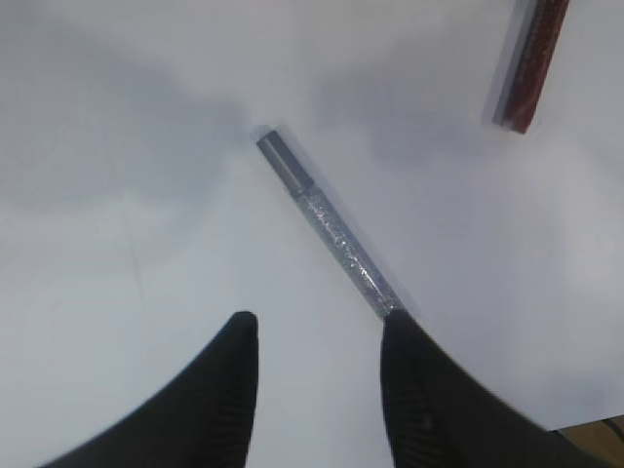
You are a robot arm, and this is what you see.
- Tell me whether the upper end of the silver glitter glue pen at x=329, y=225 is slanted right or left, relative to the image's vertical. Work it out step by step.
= Ends: upper x=264, y=135; lower x=395, y=316
Result: left
